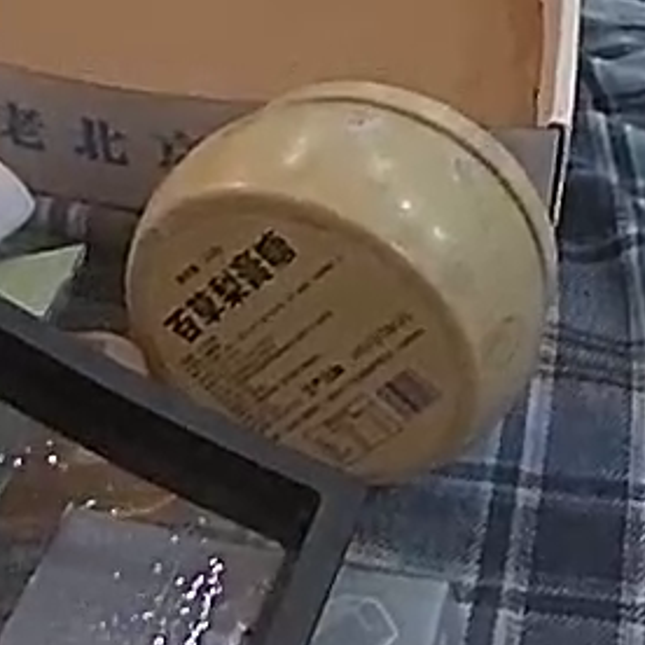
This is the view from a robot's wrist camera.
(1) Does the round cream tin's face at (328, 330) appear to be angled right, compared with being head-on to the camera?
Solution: Nope.
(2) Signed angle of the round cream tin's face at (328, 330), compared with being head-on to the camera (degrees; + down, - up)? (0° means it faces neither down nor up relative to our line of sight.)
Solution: 35
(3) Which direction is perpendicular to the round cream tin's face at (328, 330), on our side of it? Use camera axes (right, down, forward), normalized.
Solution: (-0.39, 0.52, -0.76)
